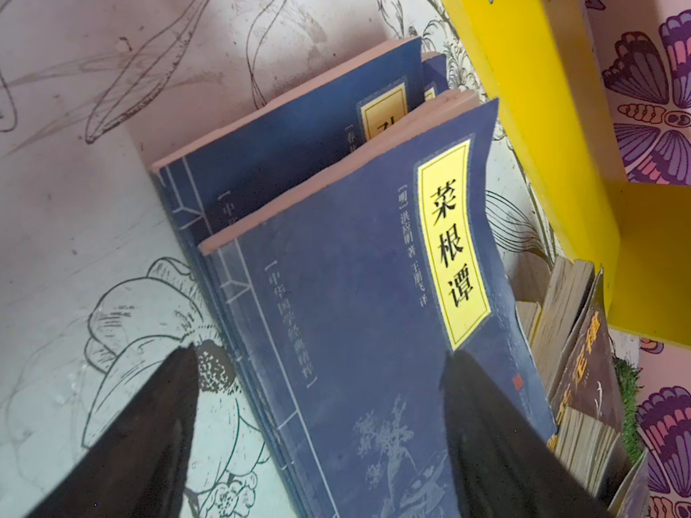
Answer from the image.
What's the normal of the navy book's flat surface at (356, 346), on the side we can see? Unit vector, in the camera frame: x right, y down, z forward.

x=0.63, y=0.28, z=-0.72

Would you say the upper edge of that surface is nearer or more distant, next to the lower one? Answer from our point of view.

Nearer

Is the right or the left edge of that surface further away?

The right edge

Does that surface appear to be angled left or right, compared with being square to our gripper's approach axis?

Right

